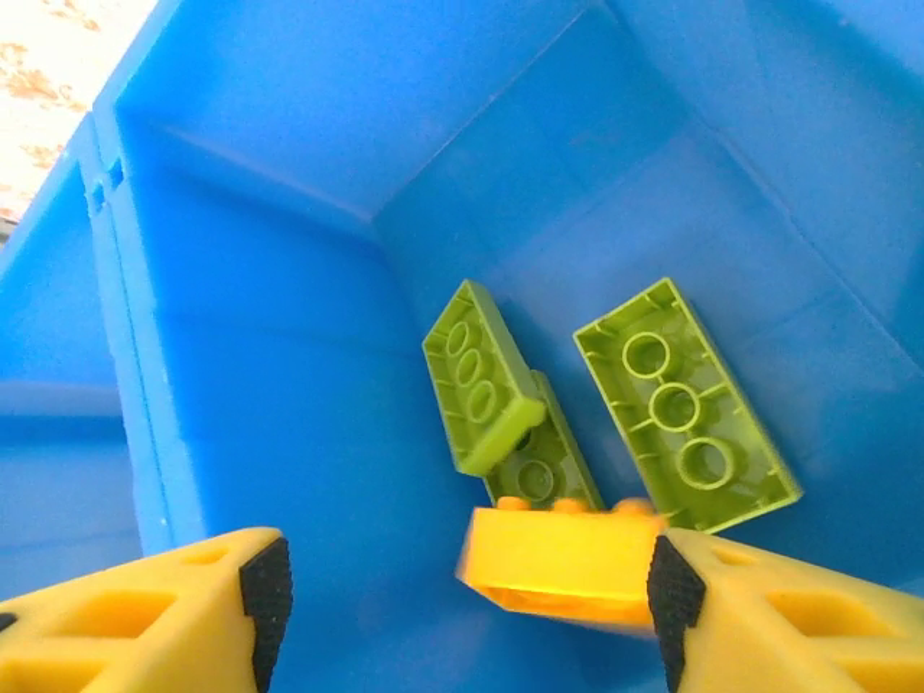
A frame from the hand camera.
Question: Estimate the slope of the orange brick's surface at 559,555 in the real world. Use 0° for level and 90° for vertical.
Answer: 23°

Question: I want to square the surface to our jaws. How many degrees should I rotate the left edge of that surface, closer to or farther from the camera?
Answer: turn it 26° closer to the camera

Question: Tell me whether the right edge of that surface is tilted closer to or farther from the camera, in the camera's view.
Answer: closer

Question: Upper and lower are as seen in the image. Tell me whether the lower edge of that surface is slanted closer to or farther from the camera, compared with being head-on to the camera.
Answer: closer

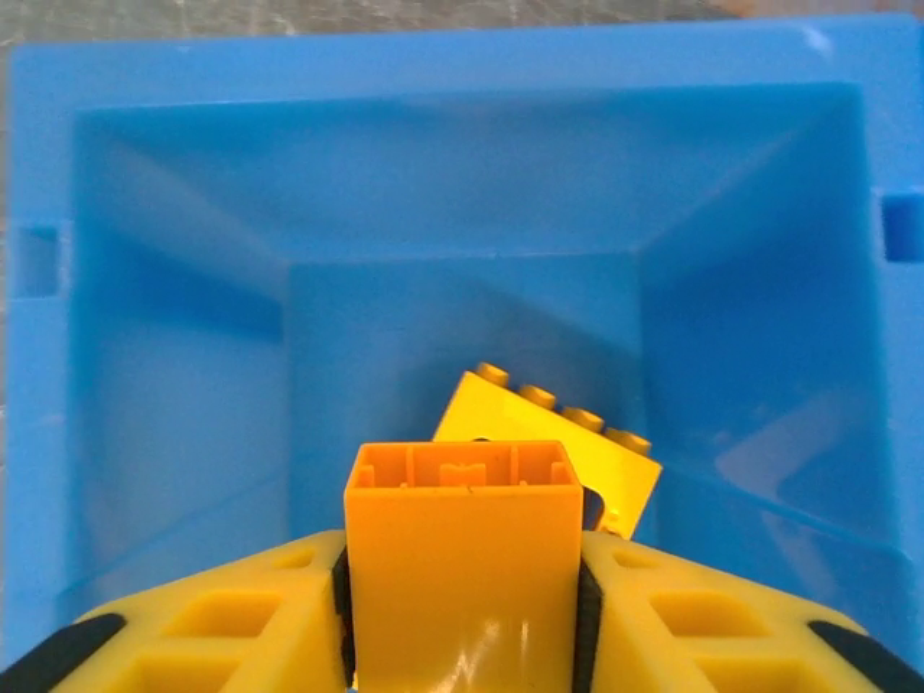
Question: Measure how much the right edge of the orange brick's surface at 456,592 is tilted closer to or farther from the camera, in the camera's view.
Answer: 0°

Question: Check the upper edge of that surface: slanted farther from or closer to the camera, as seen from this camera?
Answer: closer

